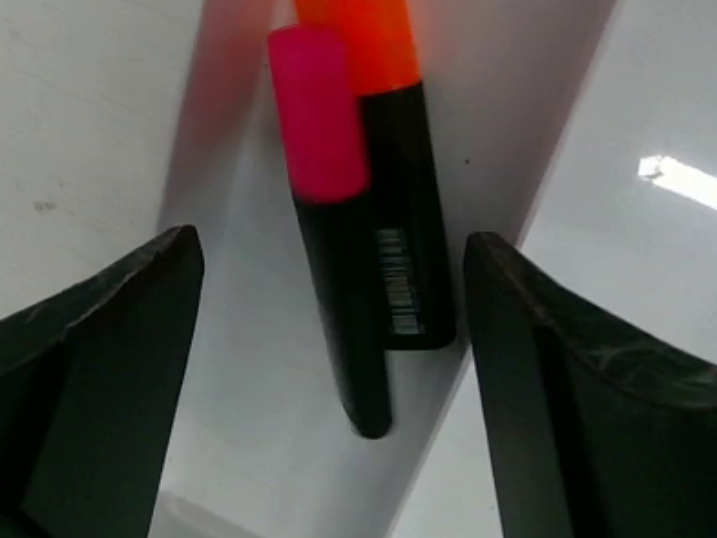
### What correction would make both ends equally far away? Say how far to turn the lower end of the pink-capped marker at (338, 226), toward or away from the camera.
Turn it toward the camera by 27°

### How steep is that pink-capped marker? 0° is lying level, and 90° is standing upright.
3°

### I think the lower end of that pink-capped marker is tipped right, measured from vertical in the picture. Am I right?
Yes

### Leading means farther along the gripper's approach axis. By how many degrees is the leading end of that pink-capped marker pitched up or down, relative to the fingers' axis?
Up by 60°

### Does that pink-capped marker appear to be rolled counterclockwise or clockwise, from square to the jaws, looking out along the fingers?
Counterclockwise

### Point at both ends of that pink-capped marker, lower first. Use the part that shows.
(375, 437) and (302, 24)

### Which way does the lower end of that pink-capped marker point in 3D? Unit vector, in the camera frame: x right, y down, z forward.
x=0.15, y=0.86, z=0.48

